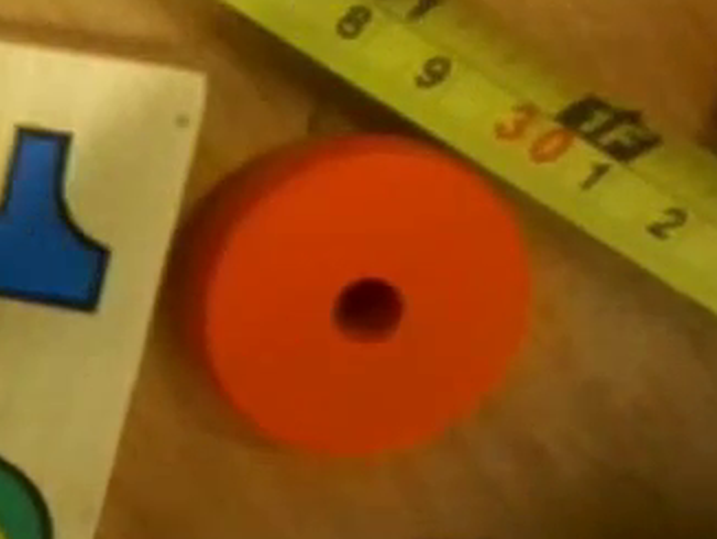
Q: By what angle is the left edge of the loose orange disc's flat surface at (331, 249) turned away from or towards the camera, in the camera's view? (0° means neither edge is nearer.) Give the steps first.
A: Normal (right, down, forward): x=0.28, y=0.29, z=-0.91
Result: Towards by 16°
